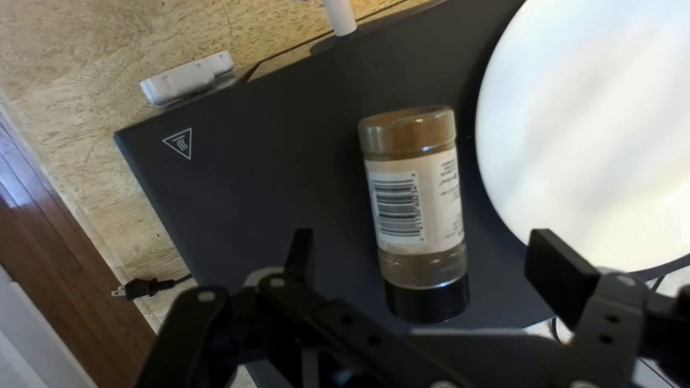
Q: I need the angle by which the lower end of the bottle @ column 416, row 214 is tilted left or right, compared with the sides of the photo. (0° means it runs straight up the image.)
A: 8° right.
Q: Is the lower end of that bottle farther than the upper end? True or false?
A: True.
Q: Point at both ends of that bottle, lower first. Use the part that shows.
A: column 432, row 322 and column 402, row 109
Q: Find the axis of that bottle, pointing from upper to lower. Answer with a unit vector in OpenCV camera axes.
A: x=0.18, y=0.95, z=0.26
